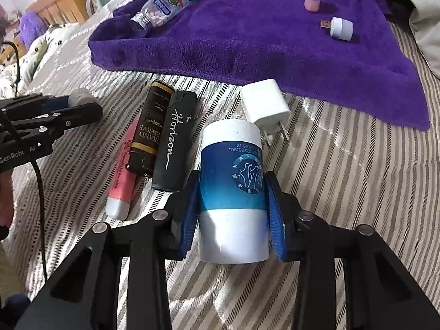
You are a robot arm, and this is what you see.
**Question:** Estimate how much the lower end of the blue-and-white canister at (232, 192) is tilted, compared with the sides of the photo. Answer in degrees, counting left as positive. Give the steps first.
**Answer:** Ends: lower (234, 263); upper (230, 119)
Result: -2

